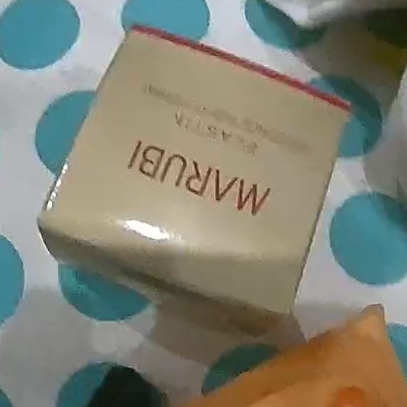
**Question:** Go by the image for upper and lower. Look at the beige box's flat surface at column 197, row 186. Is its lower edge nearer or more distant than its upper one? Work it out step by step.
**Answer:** Normal (right, down, forward): (0.06, -0.21, -0.98)
Result: Nearer

